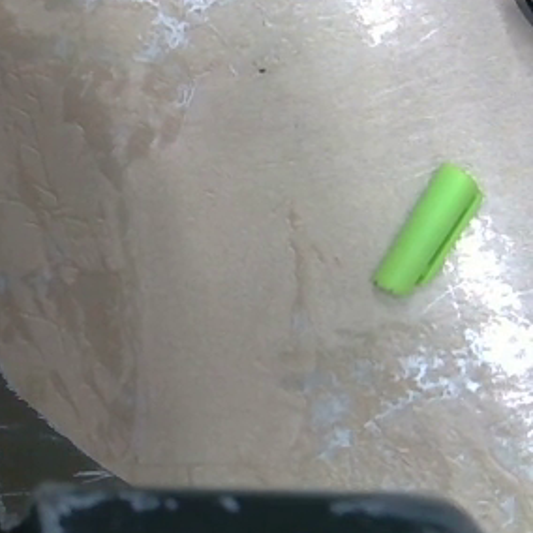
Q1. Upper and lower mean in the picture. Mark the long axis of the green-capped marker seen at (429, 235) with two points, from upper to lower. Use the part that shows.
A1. (472, 173) and (389, 293)

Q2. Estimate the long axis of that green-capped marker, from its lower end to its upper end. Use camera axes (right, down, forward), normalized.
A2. x=0.51, y=-0.86, z=-0.07

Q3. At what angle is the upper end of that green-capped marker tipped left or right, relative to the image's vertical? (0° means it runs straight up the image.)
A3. 34° right.

